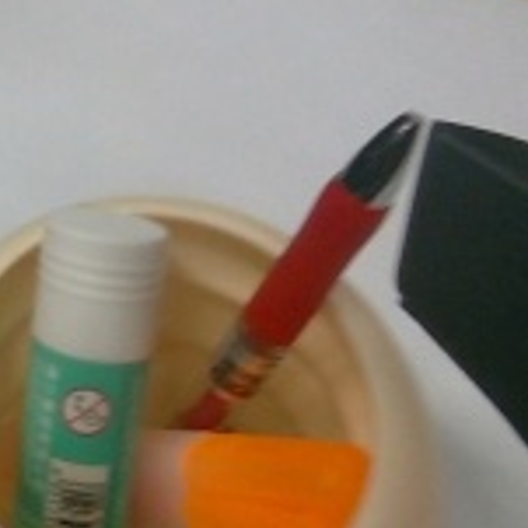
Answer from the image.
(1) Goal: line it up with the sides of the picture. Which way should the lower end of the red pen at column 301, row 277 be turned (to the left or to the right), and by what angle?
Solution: turn it 34 degrees to the right
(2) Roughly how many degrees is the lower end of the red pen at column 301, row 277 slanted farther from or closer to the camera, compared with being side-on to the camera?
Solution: 35 degrees farther from the camera
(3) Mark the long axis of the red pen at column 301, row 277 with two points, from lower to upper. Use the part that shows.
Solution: column 192, row 437 and column 412, row 114
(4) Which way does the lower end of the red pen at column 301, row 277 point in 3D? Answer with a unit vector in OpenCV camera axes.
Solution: x=-0.44, y=0.71, z=0.55
